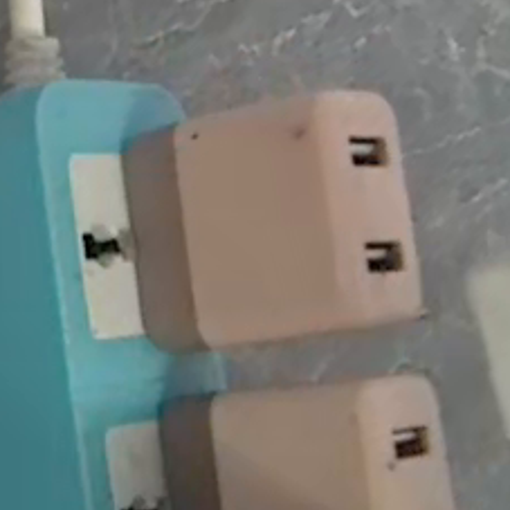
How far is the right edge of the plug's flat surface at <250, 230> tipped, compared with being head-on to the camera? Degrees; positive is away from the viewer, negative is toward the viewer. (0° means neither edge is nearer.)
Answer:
-32
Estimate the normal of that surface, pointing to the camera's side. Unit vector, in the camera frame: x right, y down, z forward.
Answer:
(-0.53, 0.04, -0.84)
